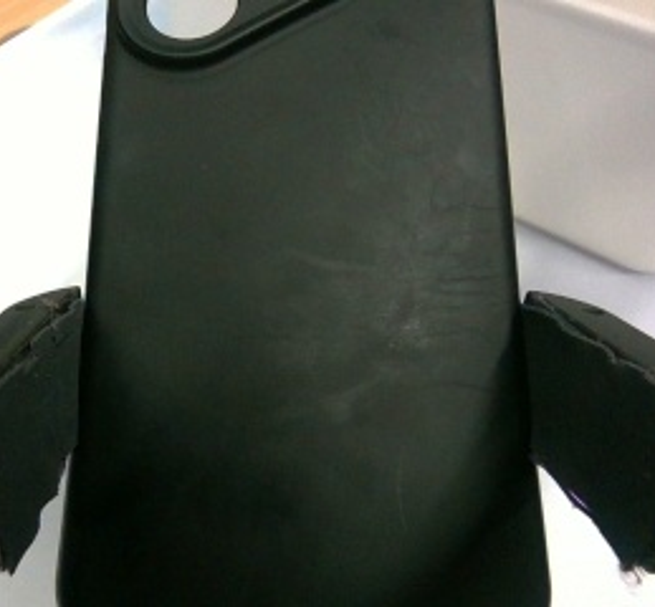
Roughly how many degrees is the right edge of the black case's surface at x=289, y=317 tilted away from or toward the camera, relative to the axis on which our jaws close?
2 deg toward the camera
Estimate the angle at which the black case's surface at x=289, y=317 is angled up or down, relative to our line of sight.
8 deg up
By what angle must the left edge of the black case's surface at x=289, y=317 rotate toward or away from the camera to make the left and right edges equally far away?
turn it 3 deg away from the camera
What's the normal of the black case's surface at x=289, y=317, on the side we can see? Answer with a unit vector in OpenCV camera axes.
[0.11, -0.17, -0.98]
